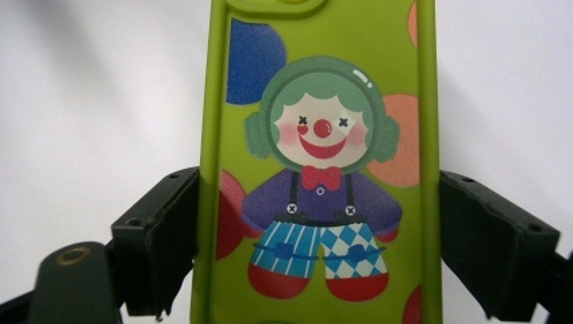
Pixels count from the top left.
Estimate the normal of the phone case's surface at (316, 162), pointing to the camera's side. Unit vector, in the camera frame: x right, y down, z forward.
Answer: [-0.03, -0.09, -1.00]
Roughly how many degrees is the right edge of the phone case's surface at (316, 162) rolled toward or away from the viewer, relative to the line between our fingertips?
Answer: 2 degrees toward
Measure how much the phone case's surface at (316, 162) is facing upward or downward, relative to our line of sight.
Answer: 5 degrees up
